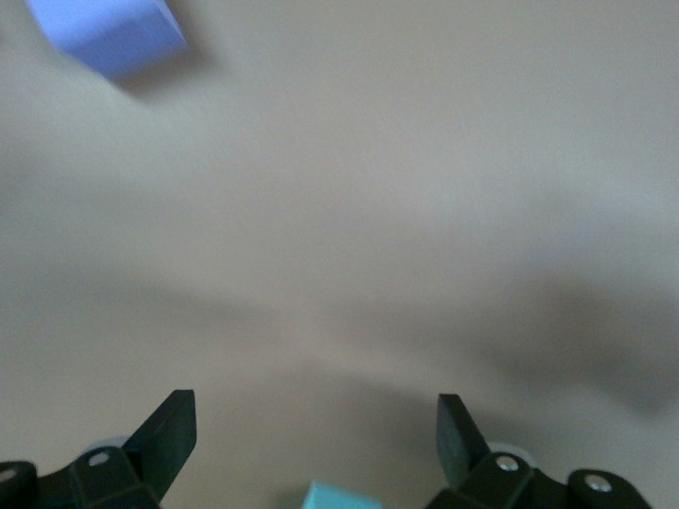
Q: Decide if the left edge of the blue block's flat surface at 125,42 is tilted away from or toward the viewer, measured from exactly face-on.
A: toward the viewer
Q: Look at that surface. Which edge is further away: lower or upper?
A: the lower edge
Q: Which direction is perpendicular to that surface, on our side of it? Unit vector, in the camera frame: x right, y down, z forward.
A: (0.38, 0.92, 0.11)
